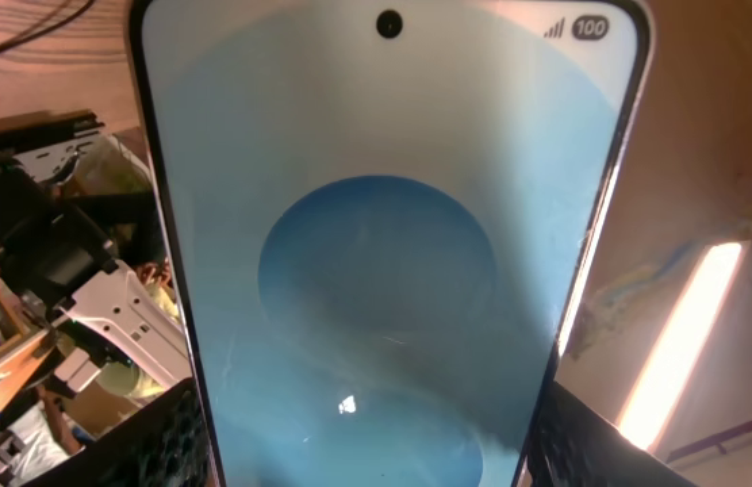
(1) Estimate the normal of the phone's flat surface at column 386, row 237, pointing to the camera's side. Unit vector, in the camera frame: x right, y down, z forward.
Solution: [-0.03, 0.41, -0.91]
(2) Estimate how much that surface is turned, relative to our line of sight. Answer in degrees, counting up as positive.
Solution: -23
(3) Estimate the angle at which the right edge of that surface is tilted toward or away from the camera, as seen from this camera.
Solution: 0°
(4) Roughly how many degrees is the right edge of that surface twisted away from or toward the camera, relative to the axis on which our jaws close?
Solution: 2° toward the camera
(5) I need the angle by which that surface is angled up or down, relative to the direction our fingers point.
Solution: 2° up
